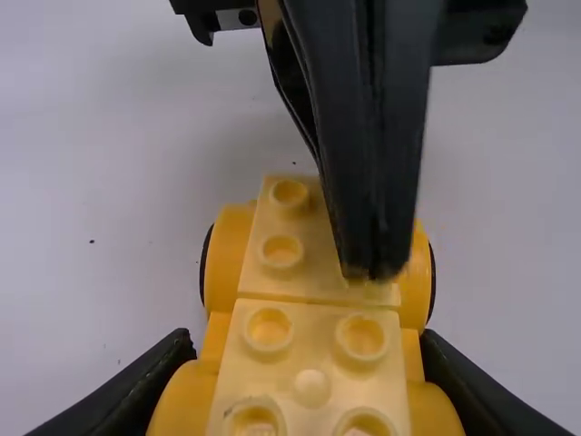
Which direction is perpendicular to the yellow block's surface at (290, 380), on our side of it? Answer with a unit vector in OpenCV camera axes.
x=0.00, y=-0.56, z=-0.83
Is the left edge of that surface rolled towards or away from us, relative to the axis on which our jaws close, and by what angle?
2 deg towards us
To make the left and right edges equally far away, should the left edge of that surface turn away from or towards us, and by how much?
0 deg
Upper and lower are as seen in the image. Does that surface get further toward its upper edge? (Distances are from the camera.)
yes
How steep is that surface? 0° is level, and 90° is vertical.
6 deg
